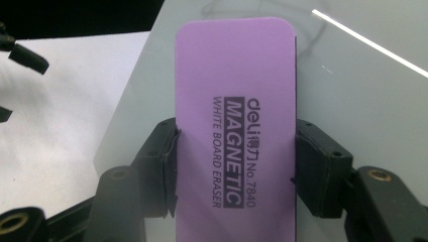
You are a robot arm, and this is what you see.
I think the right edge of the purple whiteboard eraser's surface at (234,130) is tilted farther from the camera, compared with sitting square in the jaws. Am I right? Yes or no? no
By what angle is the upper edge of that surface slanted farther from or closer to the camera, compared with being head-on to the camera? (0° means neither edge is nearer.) 3° closer to the camera
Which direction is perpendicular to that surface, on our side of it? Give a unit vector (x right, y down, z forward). (-0.13, 0.01, -0.99)
